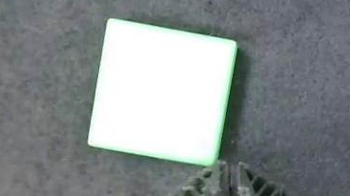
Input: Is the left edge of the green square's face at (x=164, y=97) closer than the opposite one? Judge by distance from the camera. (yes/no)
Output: No
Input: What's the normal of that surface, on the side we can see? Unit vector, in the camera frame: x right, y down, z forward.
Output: (-0.18, -0.02, -0.98)
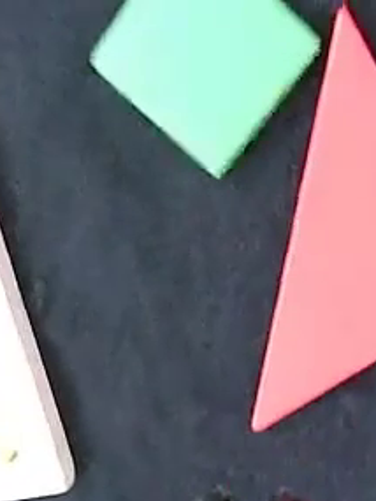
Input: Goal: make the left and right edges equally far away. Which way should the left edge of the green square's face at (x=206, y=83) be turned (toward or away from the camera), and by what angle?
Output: Turn it 8 deg toward the camera
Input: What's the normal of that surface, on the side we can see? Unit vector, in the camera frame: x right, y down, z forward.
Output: (-0.16, 0.17, -0.97)
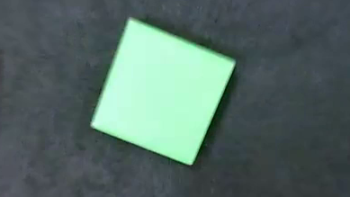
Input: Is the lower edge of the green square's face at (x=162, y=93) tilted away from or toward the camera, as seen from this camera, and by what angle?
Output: 2 deg away from the camera
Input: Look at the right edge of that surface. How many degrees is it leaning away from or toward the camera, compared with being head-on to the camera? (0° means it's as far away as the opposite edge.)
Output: 0 deg
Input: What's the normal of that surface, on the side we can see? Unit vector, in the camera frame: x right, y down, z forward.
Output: (0.02, 0.05, -1.00)
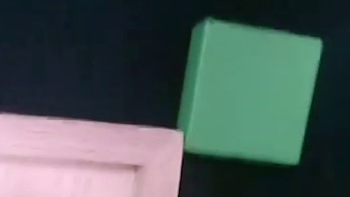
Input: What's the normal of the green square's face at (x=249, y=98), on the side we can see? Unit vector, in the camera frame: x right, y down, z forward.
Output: (0.40, -0.02, -0.92)
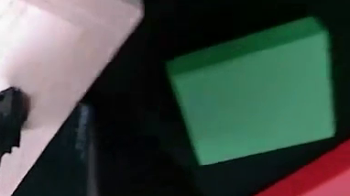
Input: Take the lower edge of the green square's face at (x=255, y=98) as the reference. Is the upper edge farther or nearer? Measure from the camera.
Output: Nearer
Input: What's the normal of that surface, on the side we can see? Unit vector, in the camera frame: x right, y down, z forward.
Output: (0.14, 0.64, -0.76)
